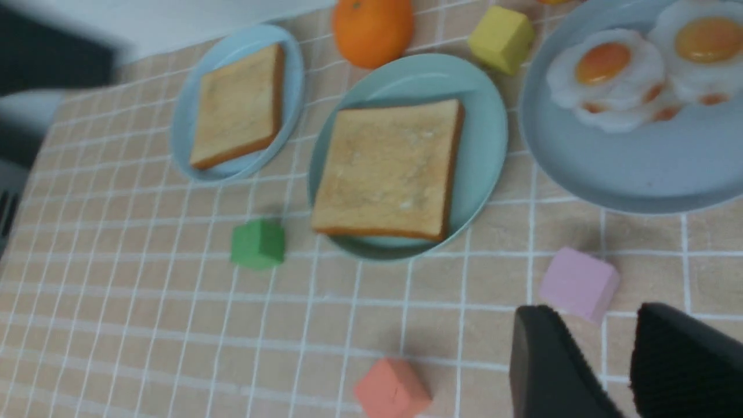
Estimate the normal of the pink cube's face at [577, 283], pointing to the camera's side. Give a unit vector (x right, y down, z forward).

[-0.53, -0.31, -0.79]

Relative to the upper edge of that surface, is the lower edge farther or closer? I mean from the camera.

closer

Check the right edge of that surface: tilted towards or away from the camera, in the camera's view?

towards

